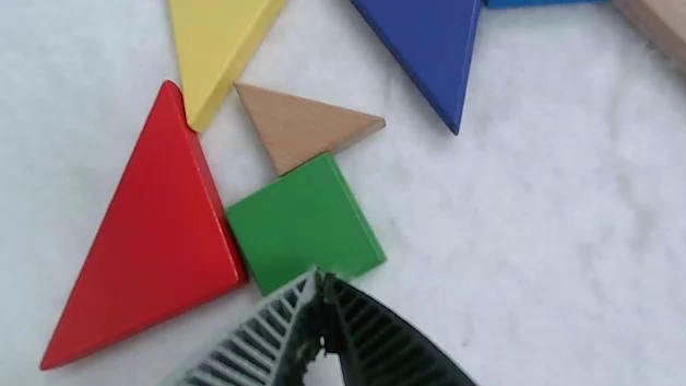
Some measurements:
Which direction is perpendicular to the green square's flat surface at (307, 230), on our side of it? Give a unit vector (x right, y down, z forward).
x=-0.22, y=-0.14, z=-0.97
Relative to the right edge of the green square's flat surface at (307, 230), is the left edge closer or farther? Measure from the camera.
Farther.
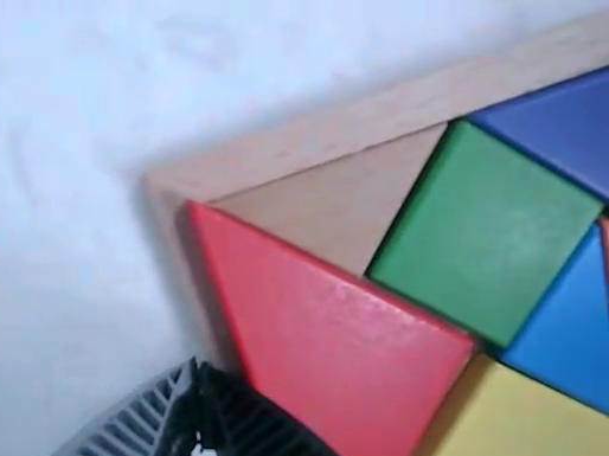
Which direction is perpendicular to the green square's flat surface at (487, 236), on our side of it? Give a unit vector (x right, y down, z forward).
x=0.12, y=0.20, z=-0.97
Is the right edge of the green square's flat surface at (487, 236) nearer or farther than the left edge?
Farther.
